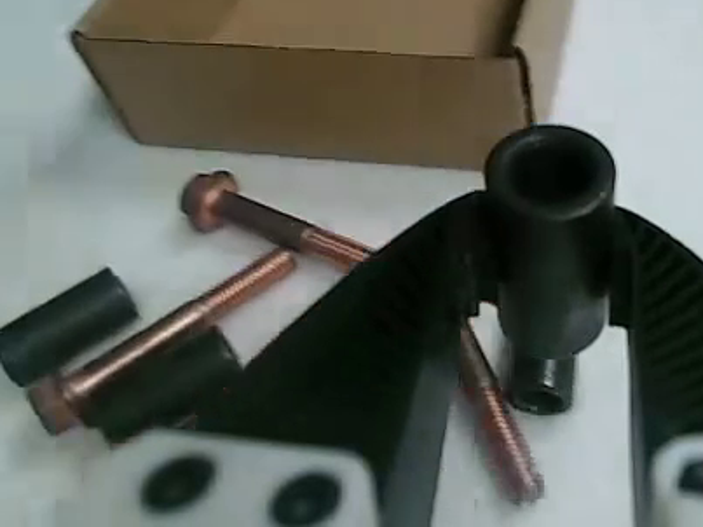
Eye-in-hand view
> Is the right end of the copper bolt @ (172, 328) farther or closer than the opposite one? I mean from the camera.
Farther
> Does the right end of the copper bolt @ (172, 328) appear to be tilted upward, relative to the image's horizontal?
Yes
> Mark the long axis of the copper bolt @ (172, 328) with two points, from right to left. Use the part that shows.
(292, 255) and (34, 412)
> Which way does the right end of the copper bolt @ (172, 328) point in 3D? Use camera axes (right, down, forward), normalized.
(0.79, -0.51, 0.35)
